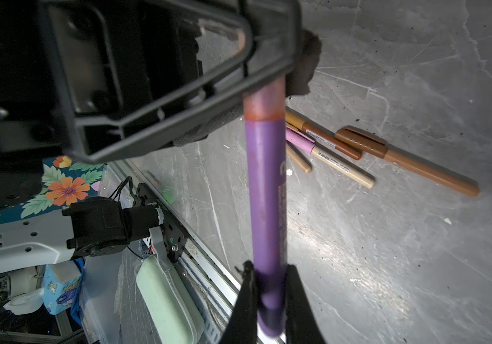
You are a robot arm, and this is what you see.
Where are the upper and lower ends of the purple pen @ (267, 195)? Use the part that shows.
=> (263, 76) and (273, 336)
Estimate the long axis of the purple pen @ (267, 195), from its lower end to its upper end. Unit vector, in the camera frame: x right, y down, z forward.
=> x=-0.07, y=-0.96, z=-0.26
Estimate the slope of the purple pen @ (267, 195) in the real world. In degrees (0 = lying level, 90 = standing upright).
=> 14 degrees
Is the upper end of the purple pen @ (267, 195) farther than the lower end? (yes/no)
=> no
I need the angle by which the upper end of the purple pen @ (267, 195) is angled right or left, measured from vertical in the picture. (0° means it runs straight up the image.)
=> 2 degrees left
